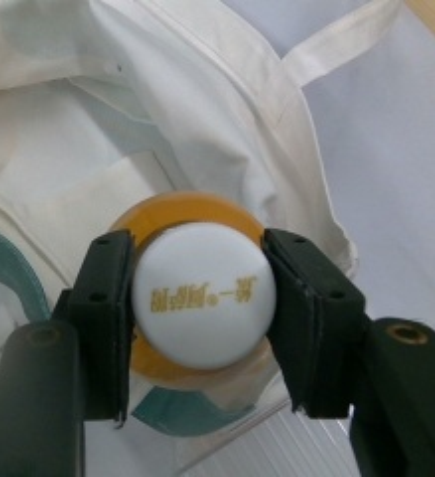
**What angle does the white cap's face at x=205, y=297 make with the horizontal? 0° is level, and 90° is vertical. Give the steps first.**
Normal (right, down, forward): (0.20, -0.07, -0.98)
Up: (0.11, -0.16, -0.98)
Result: 8°

